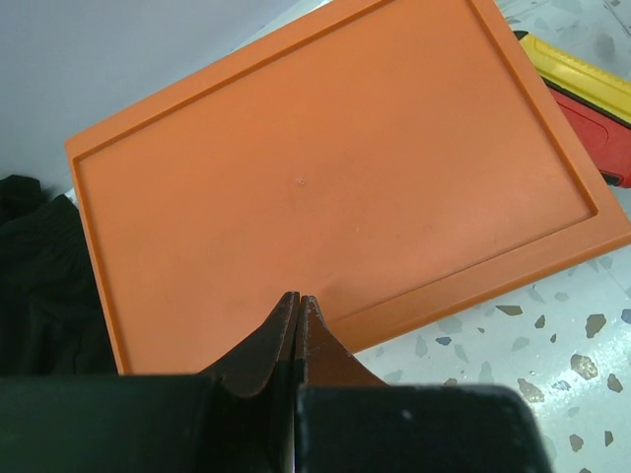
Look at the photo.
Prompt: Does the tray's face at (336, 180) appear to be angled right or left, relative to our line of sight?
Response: Left

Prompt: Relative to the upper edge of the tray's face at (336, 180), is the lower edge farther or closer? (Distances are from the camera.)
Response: Closer

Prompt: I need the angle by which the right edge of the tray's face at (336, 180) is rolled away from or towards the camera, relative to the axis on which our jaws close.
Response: 13° towards the camera

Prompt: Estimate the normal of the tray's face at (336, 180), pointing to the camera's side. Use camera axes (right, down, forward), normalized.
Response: x=-0.22, y=-0.17, z=-0.96

